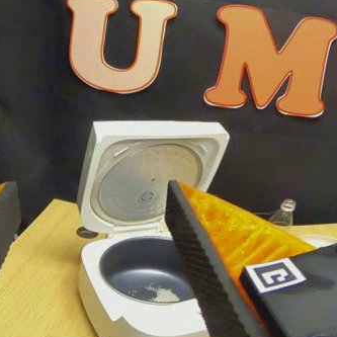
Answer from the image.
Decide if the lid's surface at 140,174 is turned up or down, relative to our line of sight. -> down
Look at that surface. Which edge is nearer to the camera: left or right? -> left
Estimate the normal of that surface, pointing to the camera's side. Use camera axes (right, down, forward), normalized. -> [0.44, 0.57, -0.69]
